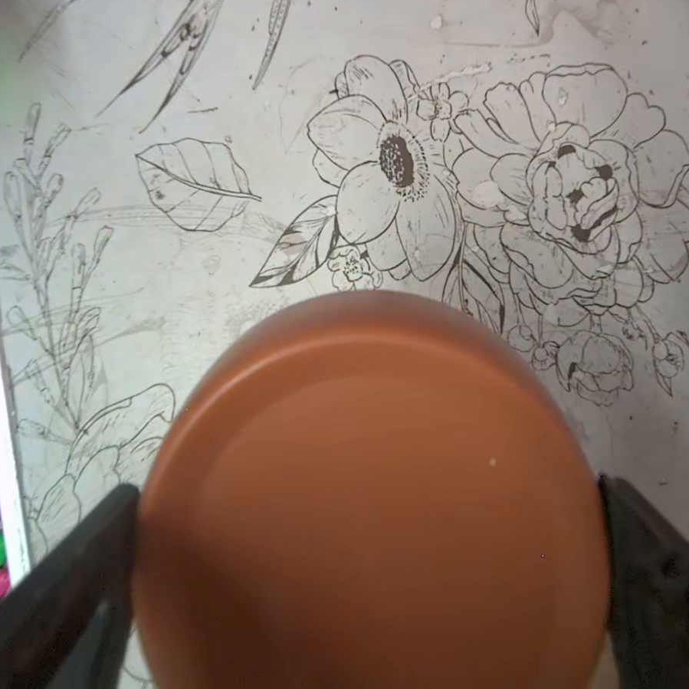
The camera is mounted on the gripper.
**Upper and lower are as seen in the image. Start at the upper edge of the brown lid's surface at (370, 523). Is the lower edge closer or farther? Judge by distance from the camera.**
Farther

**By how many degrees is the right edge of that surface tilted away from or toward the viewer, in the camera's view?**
0 degrees

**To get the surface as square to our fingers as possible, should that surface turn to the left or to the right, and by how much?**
Turn it left by 1 degree

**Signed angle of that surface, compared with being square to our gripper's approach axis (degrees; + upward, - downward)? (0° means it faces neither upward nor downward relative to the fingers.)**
25

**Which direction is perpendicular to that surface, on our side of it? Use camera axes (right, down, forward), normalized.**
[-0.04, 0.24, -0.97]

